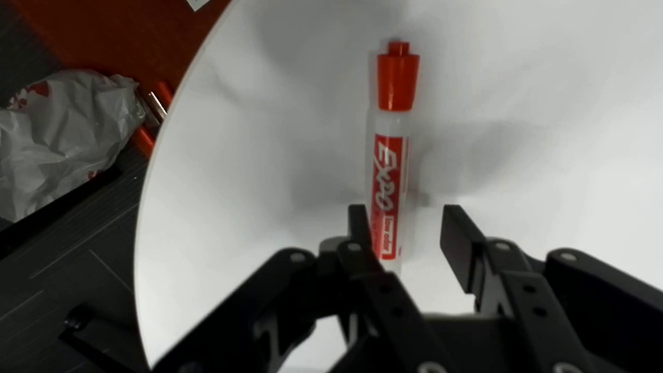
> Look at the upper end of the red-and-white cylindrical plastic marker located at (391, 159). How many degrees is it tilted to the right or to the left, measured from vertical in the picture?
Right by 2°
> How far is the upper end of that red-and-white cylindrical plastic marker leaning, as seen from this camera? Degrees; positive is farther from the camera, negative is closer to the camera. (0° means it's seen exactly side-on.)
-18
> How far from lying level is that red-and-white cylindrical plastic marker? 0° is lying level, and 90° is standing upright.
3°
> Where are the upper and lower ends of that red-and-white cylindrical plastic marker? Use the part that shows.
(395, 41) and (386, 271)
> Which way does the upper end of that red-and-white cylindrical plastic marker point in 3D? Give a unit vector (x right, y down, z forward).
(-0.02, -0.94, -0.35)
